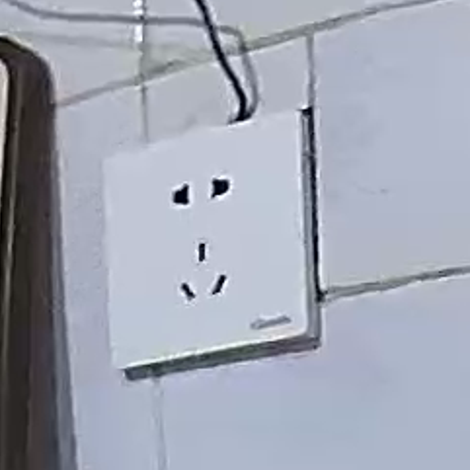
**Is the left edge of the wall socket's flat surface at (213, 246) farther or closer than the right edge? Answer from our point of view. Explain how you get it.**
Normal (right, down, forward): (-0.52, -0.16, -0.84)
Result: Farther

